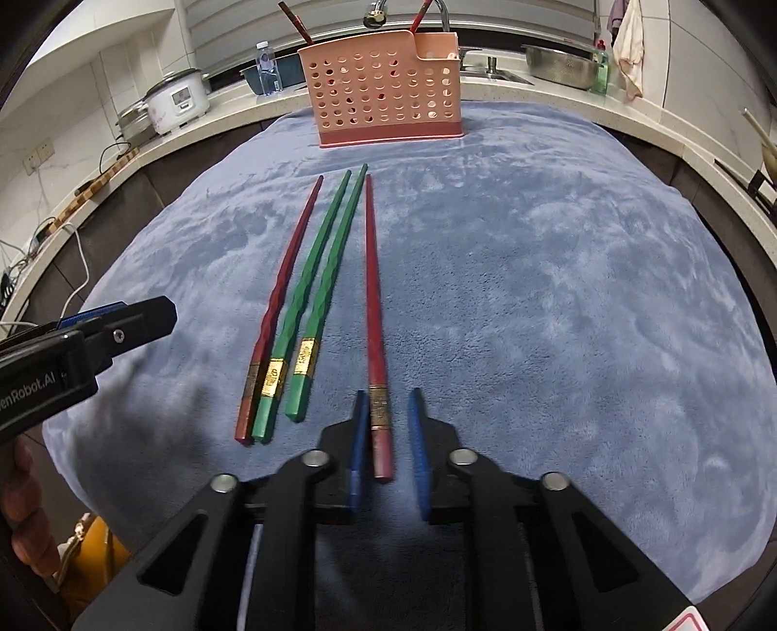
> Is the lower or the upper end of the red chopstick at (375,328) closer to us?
The lower end
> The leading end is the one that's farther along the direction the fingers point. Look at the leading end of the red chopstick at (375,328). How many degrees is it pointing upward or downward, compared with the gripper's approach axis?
Upward by 38 deg
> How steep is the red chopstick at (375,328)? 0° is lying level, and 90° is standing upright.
0 deg
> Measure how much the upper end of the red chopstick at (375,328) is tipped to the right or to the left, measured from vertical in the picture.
To the left by 3 deg
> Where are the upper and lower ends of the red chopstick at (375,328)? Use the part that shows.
(368,174) and (384,482)
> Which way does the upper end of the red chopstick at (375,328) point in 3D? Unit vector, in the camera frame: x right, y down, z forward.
[-0.07, -0.77, 0.63]
